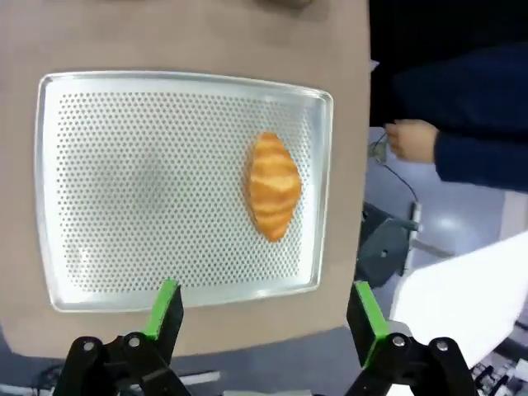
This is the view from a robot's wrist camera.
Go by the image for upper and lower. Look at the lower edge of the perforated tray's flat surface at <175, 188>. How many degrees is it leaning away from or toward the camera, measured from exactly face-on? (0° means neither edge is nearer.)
7° away from the camera
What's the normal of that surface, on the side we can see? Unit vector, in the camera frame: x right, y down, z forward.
(0.37, 0.15, -0.92)
